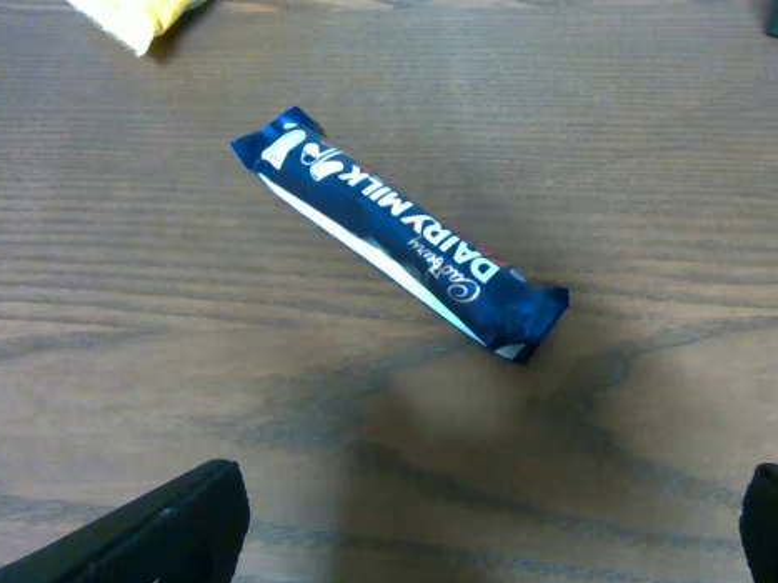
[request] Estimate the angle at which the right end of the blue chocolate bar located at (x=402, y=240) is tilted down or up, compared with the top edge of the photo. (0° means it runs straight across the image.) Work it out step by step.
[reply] Ends: right (x=541, y=343); left (x=245, y=123)
Result: down by 37°
